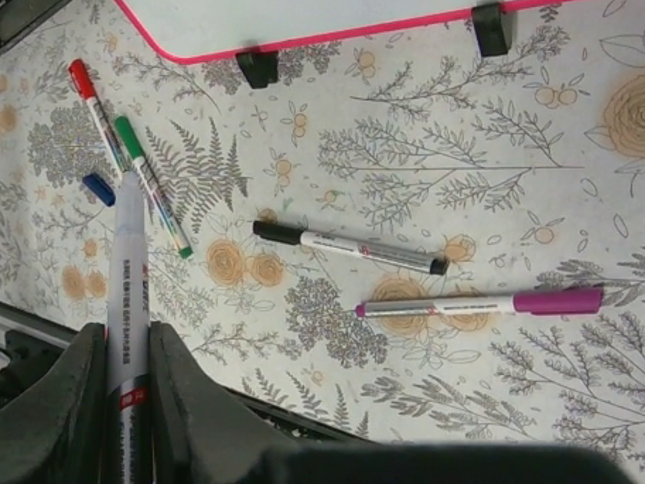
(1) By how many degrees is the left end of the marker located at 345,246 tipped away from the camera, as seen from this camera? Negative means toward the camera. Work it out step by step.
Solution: Ends: left 252,228; right 447,267
Axis, right to left (right, down, forward): (-0.88, -0.19, 0.44)
Result: 24
